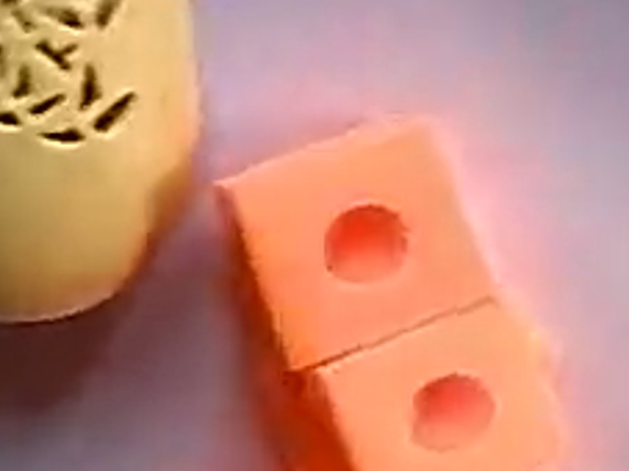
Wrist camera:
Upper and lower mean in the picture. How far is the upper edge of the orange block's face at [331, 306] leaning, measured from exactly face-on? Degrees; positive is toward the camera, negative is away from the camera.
5

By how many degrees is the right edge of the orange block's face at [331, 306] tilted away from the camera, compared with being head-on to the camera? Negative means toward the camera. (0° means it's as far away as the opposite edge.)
10

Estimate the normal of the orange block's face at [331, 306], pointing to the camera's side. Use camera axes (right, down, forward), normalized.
(0.17, 0.05, -0.99)

